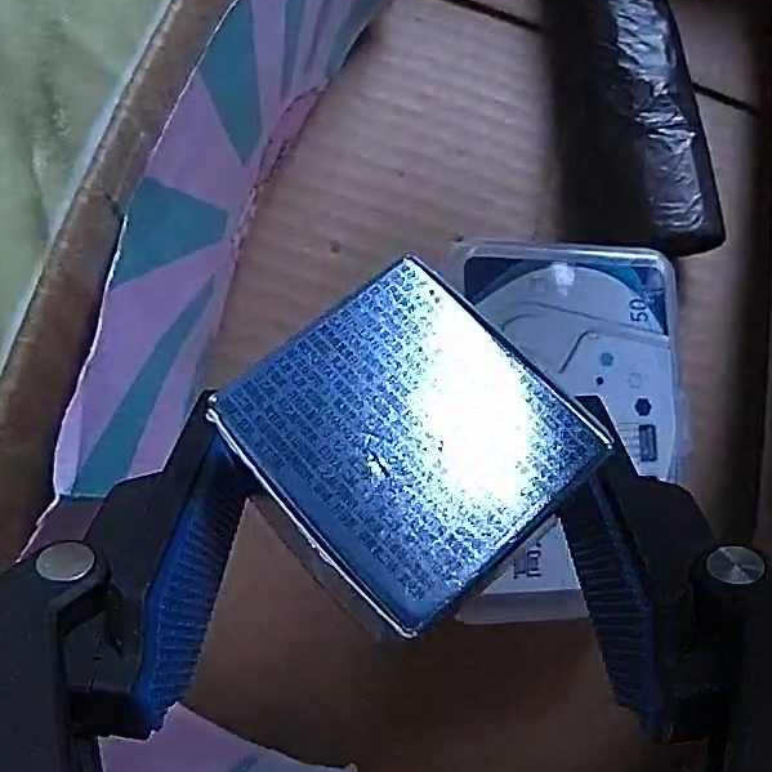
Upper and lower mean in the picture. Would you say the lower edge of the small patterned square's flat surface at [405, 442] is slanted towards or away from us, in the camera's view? Towards us
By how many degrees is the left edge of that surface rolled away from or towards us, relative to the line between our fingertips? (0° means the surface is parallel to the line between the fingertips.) Away from us by 1 degree
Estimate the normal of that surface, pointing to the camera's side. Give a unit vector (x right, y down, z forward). [-0.02, -0.33, -0.94]
